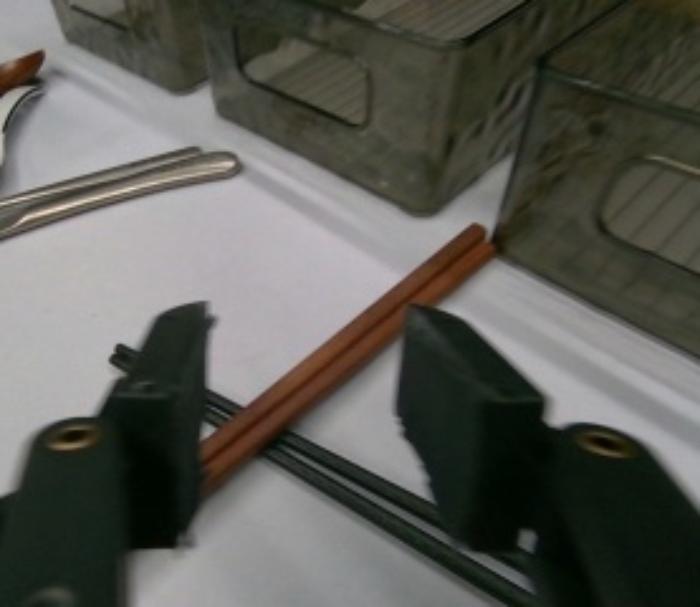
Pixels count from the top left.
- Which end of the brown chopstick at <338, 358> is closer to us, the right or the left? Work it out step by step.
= Ends: right <488, 233>; left <194, 477>
Axis, left to right (right, down, forward): [0.68, -0.54, 0.50]
Result: left
